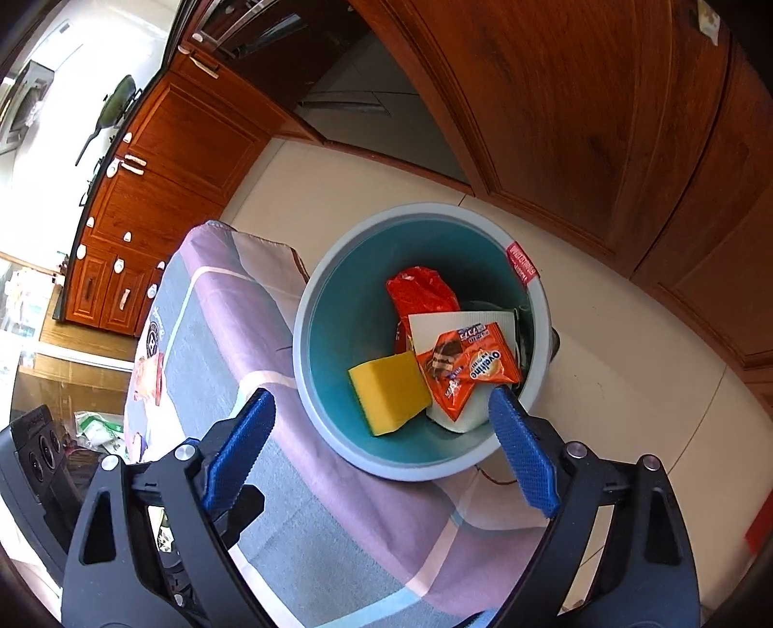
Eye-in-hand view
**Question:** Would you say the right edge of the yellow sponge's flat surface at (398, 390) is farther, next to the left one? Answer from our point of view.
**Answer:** Yes.

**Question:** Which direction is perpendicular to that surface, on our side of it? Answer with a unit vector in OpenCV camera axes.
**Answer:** (0.65, -0.44, -0.62)

